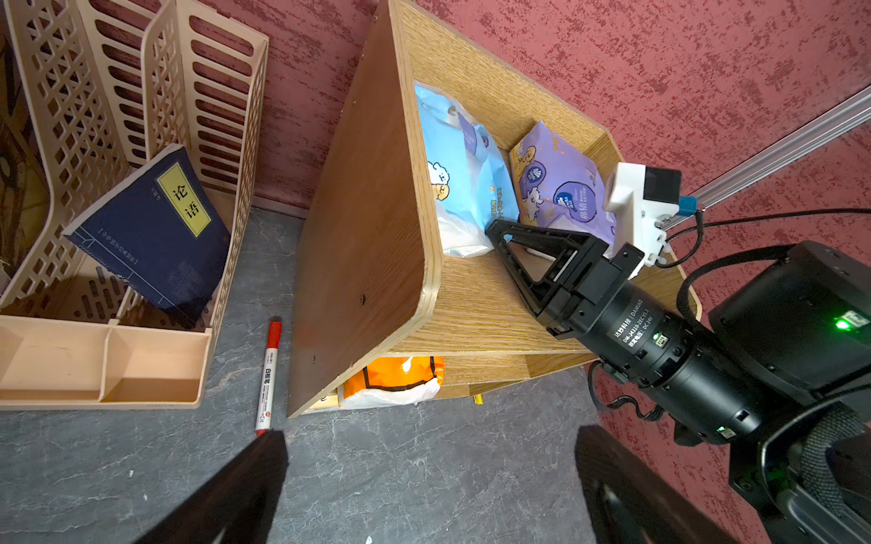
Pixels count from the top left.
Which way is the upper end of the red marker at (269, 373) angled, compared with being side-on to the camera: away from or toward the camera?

away

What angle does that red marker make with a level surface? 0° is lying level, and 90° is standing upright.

1°

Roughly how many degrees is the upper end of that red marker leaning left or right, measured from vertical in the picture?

7° right

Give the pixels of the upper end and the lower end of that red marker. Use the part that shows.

(276, 317) and (261, 434)

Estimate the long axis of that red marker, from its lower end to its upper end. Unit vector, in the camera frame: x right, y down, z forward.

x=-0.12, y=-0.88, z=0.47

